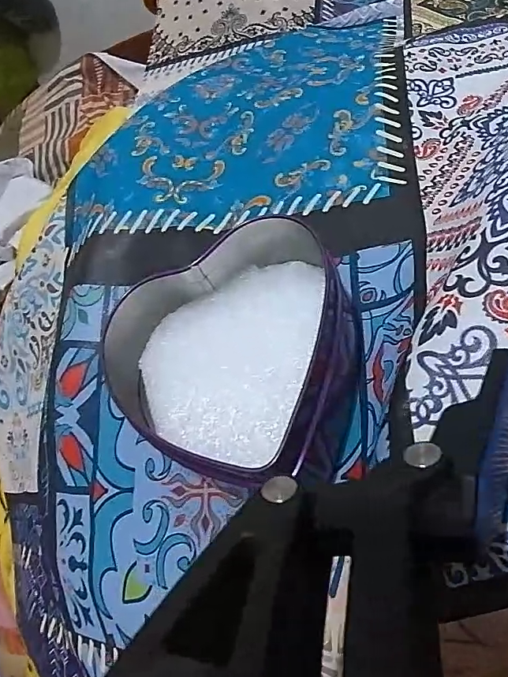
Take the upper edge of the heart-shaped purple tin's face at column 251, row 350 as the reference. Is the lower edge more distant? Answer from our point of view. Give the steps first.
Normal (right, down, forward): (-0.47, -0.53, -0.71)
Result: No.
